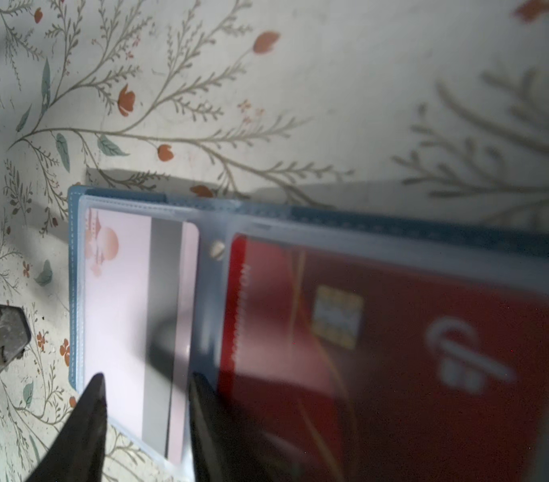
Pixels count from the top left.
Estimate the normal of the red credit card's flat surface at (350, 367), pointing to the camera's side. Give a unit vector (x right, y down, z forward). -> x=-0.26, y=0.05, z=-0.96
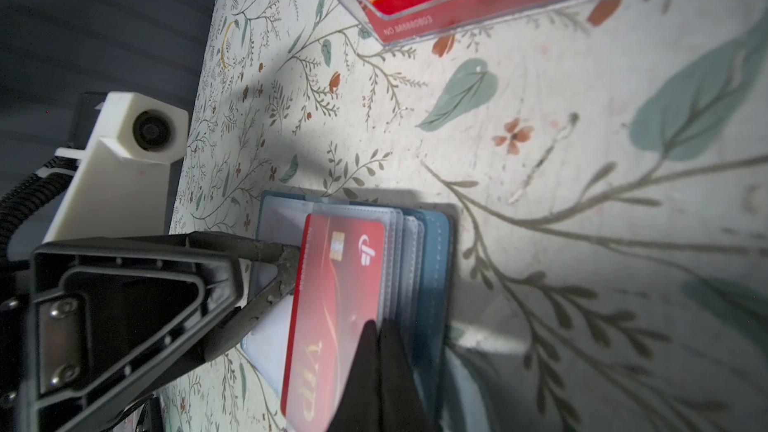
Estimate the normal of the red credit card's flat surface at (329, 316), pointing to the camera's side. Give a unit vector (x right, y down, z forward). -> x=-0.69, y=-0.10, z=-0.71
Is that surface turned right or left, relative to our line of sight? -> left
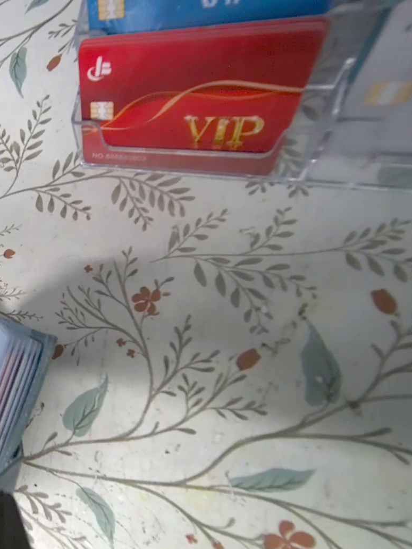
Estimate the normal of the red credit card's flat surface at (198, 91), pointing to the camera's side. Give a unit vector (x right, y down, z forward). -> x=-0.14, y=0.72, z=-0.68
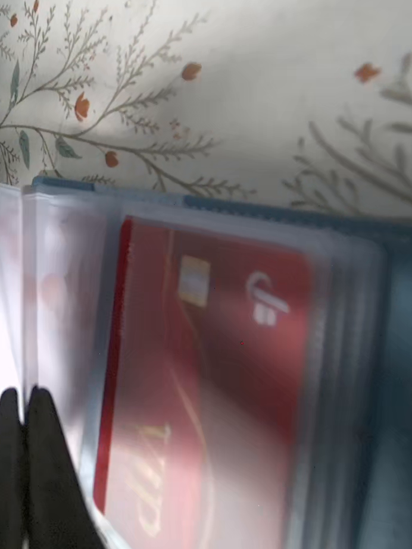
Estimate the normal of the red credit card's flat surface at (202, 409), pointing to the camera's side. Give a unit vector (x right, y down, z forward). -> x=-0.55, y=0.08, z=-0.83
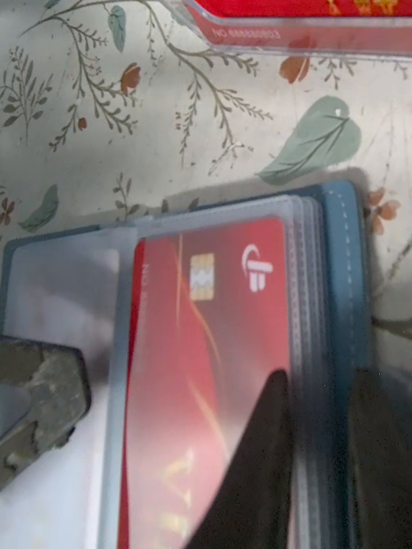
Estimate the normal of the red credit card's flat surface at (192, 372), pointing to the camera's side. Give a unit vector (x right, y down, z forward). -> x=-0.70, y=-0.02, z=-0.71
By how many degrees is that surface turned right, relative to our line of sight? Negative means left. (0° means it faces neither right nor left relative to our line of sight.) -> -46
